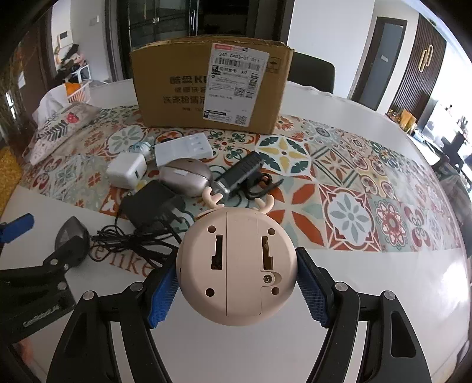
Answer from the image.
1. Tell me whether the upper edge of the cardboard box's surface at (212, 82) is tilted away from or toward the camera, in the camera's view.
Toward.
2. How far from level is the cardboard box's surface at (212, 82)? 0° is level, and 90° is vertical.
89°.
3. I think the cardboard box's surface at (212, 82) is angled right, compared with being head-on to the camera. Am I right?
Nope.
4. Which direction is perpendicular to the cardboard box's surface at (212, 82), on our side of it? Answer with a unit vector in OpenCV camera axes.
x=-0.12, y=0.78, z=-0.61
